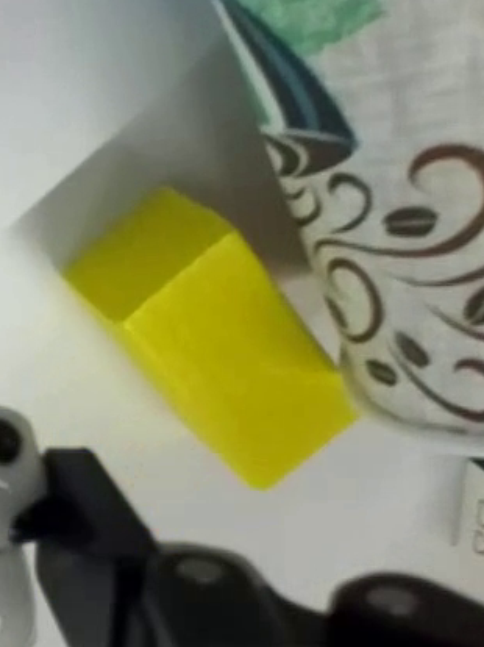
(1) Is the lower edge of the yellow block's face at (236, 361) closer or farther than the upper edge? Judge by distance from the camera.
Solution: Farther
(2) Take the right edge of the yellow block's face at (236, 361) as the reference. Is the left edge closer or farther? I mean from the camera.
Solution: Closer
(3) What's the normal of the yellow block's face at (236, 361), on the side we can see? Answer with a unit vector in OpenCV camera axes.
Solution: x=0.47, y=0.43, z=-0.77
